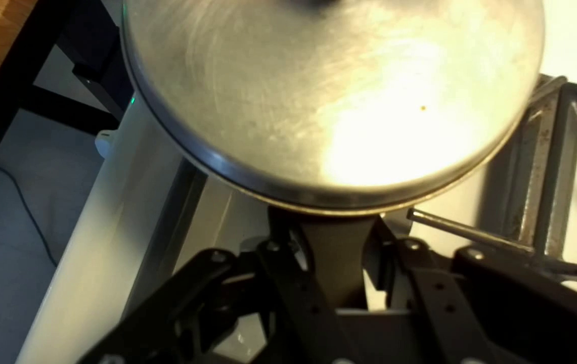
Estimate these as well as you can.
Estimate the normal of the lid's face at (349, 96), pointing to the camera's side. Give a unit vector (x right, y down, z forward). x=0.12, y=-0.12, z=-0.99
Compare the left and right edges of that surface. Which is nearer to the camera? Left
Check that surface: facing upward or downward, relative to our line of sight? Up
